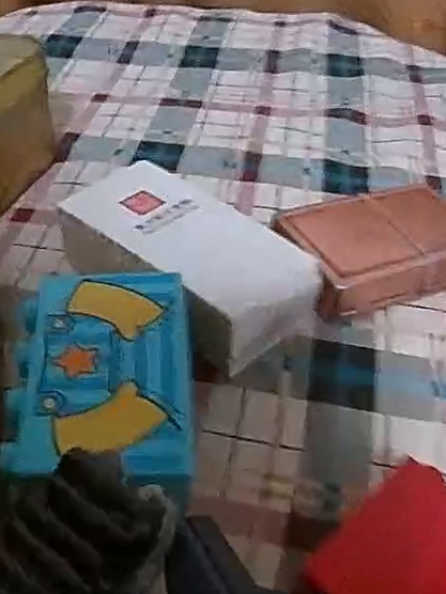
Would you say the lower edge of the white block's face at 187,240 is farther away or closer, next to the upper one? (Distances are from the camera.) closer
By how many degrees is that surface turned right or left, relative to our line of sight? 2° right
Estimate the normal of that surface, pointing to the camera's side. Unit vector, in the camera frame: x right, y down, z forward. x=0.07, y=-0.74, z=-0.67
